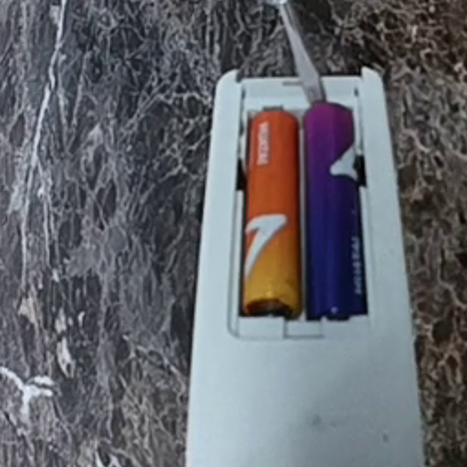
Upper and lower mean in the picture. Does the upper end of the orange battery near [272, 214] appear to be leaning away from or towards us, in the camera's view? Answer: Away
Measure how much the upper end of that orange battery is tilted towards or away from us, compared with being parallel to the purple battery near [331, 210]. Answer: 0°
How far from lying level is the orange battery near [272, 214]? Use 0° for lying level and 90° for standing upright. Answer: 22°
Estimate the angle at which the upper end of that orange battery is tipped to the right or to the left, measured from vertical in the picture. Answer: 0°
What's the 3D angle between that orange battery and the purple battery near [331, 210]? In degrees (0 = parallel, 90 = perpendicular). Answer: 0°
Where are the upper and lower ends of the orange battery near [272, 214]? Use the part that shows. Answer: [272, 110] and [272, 317]
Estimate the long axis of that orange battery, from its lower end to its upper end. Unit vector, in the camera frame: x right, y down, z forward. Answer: [0.03, -0.87, 0.50]
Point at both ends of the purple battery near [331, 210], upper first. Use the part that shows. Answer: [325, 102] and [337, 318]
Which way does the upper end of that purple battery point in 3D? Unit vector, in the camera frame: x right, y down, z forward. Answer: [0.03, -0.87, 0.50]
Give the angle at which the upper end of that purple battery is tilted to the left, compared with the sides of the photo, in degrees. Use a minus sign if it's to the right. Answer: 3
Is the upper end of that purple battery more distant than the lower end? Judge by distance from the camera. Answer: Yes
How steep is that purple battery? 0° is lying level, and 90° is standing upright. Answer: 22°
